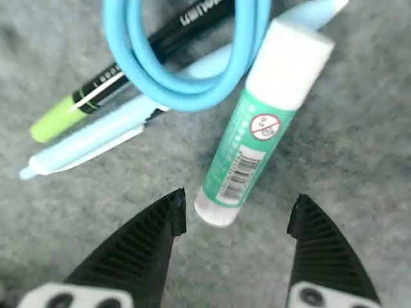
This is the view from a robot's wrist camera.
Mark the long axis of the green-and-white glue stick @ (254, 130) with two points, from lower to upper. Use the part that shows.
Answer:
(205, 221) and (309, 29)
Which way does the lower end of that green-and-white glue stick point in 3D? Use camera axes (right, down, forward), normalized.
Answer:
[-0.32, 0.74, 0.59]
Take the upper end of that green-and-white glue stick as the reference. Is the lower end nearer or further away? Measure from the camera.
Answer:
further away
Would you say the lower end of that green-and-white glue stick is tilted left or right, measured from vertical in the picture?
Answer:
left
